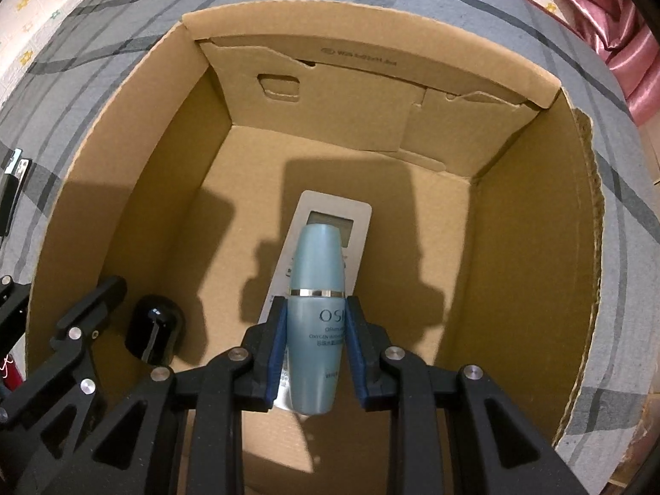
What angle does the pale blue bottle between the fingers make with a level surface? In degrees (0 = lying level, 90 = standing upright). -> 1 deg.
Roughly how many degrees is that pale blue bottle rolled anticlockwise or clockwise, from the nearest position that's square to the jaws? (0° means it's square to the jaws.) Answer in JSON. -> {"direction": "clockwise", "degrees": 4}
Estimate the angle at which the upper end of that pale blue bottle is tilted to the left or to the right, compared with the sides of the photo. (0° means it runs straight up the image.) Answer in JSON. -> {"direction": "right", "degrees": 3}
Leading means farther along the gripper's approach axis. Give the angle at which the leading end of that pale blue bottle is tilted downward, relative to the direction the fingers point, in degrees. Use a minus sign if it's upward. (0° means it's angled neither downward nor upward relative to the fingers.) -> -61
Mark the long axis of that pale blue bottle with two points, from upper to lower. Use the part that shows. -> [322, 223] and [311, 415]
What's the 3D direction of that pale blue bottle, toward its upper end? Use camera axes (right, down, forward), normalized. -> [0.05, -0.98, 0.21]
